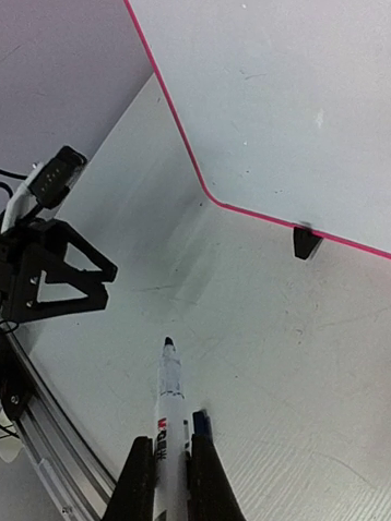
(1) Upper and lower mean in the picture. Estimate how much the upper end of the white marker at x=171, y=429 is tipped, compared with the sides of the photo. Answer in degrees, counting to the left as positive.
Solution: 0
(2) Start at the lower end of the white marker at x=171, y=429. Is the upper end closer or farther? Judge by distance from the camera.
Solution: farther
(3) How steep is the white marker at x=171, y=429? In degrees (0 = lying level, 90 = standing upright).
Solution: 32 degrees
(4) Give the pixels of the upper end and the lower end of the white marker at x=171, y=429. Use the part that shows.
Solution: x=172, y=338 and x=171, y=520
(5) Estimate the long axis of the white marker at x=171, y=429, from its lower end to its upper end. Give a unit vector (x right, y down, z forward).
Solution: (-0.05, -0.31, 0.95)
